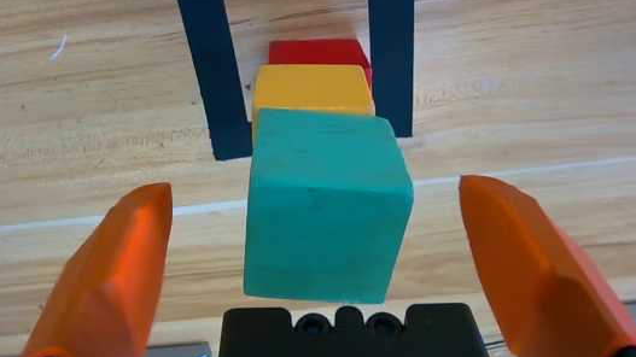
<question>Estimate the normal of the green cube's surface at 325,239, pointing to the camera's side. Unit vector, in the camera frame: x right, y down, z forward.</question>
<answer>x=0.04, y=0.53, z=-0.85</answer>
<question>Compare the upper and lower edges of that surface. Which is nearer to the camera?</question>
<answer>upper</answer>
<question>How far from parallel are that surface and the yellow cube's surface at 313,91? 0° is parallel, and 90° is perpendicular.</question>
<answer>87°</answer>
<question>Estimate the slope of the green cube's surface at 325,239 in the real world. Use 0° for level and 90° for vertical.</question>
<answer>1°</answer>
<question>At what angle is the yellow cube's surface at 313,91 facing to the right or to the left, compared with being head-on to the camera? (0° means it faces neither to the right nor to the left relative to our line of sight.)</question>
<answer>left by 2°</answer>
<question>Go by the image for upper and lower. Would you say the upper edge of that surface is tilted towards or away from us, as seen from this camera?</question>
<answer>away</answer>
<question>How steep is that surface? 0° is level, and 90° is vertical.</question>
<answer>88°</answer>
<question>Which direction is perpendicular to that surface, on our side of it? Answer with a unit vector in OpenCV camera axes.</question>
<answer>x=-0.01, y=-0.82, z=-0.58</answer>
